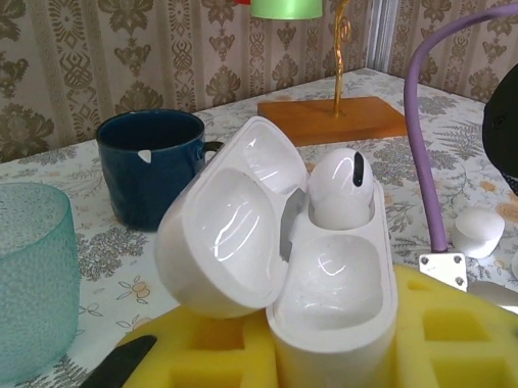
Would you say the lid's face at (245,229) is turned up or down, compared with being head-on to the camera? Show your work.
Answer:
Normal (right, down, forward): (0.69, -0.53, -0.49)
Result: Up
